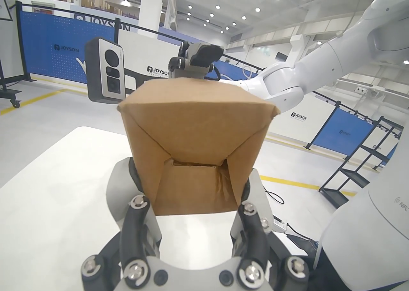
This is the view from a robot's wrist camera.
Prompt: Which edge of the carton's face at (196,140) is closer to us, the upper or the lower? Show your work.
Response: Normal (right, down, forward): (0.09, 0.54, -0.83)
Result: Upper.

